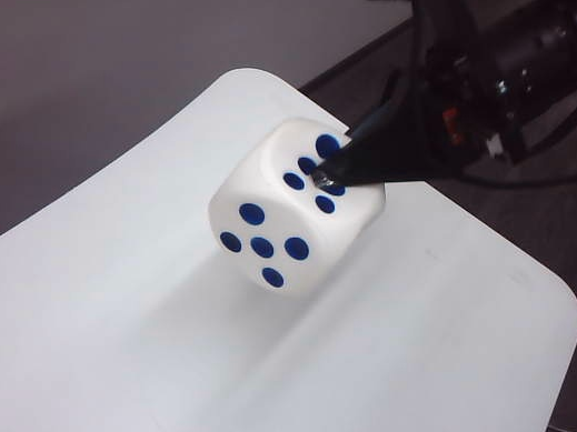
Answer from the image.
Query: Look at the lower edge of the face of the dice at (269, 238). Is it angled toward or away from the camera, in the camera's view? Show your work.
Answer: Normal (right, down, forward): (-0.49, 0.52, -0.70)
Result: Away from the camera
